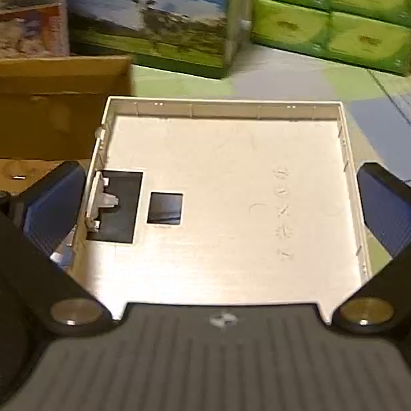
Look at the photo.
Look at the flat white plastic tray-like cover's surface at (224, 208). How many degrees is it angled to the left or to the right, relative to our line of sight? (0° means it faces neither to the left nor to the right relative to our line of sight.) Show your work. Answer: Normal (right, down, forward): (-0.07, -0.50, -0.87)
Result: 3° to the left
